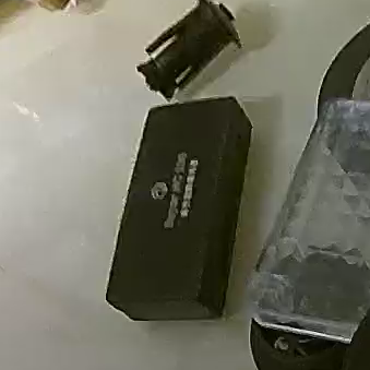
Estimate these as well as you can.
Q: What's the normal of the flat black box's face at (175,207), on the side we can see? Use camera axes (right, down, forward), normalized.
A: (-0.44, -0.50, -0.75)
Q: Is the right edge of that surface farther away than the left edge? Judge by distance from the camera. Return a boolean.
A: false
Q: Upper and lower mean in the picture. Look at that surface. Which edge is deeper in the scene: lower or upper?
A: upper
